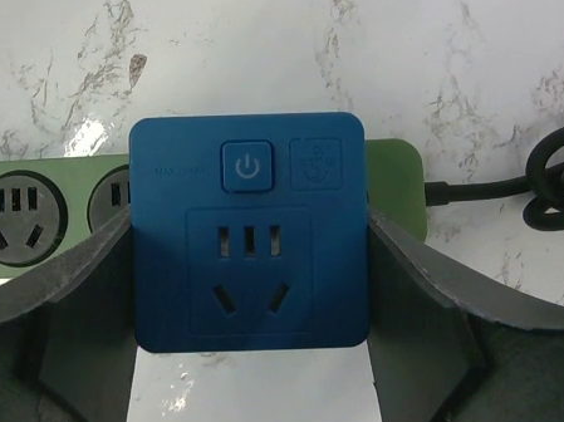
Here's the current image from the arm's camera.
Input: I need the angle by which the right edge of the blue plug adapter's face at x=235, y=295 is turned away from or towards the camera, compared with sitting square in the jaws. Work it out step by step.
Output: Normal (right, down, forward): x=0.04, y=0.05, z=-1.00
Line between the fingertips: x=1.00, y=-0.01, z=0.05
Result: 0 deg.
